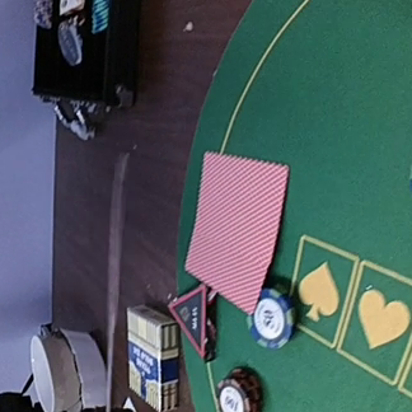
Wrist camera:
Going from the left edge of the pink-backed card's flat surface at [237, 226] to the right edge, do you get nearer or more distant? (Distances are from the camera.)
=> Nearer
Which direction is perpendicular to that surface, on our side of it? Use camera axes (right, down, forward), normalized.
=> [-0.81, -0.06, -0.59]
